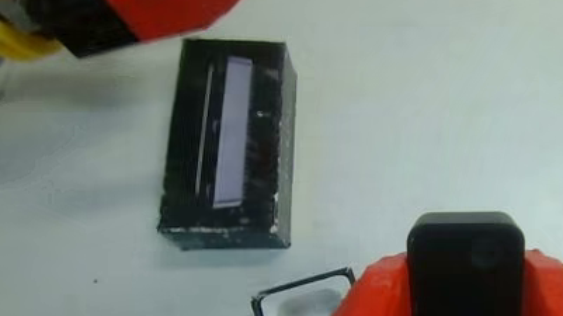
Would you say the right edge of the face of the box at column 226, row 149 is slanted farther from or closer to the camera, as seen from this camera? closer to the camera
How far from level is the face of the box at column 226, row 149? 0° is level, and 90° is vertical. 1 deg
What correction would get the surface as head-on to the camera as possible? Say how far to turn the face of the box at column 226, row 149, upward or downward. turn it 32 deg downward
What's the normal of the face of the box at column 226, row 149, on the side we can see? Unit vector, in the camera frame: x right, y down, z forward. x=-0.23, y=-0.51, z=-0.83
